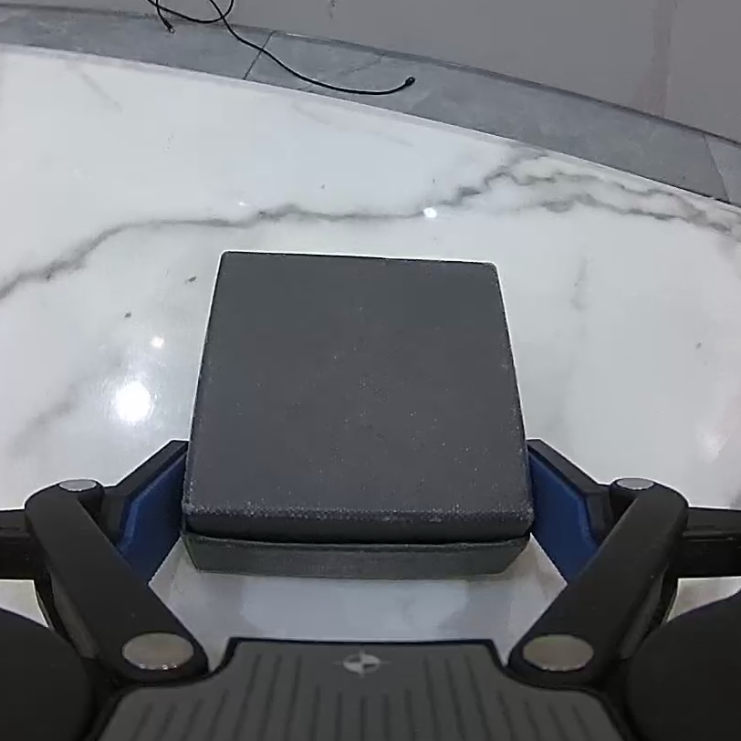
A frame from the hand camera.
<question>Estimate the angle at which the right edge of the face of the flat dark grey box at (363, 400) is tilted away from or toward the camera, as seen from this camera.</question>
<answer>away by 6 deg</answer>
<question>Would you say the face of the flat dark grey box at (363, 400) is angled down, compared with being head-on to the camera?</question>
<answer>no</answer>
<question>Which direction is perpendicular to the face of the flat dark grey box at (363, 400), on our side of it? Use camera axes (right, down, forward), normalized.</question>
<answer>[0.10, -0.57, -0.82]</answer>
